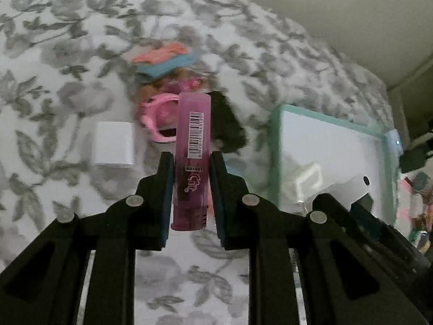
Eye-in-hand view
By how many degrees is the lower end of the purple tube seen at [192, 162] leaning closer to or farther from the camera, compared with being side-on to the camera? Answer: farther by 5 deg
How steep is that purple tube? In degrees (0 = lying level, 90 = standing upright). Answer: 17 deg
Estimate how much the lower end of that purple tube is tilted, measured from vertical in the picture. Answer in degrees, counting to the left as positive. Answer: 2
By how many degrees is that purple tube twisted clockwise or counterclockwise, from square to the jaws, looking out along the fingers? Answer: CW by 2 deg
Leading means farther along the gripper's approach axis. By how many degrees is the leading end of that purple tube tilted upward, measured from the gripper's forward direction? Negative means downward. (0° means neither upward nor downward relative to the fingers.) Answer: 64
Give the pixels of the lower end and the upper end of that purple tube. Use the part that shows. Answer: [190, 231] and [194, 92]
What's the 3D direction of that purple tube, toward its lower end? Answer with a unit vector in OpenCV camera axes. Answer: (-0.02, 1.00, 0.08)
